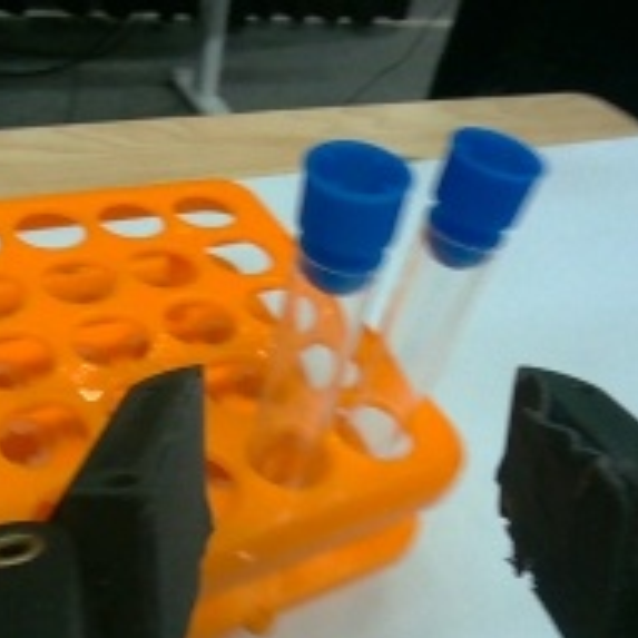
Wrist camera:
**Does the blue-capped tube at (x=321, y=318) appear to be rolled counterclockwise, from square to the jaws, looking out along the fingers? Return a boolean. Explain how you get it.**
Ends: lower (x=277, y=484); upper (x=368, y=144)
Axis, upper to lower (right, down, forward): [-0.18, 0.69, 0.70]
Fingers: [-0.04, -0.19, 0.98]
Result: false

